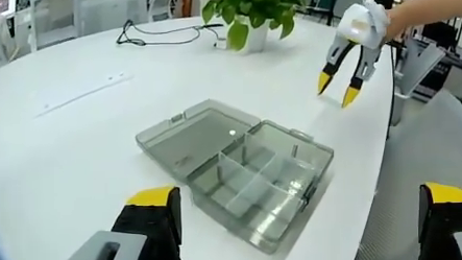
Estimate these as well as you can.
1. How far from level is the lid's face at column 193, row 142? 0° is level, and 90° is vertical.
3 degrees
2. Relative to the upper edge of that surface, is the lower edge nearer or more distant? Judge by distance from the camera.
nearer
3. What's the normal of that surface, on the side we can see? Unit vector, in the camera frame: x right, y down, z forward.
x=0.04, y=-0.83, z=-0.56
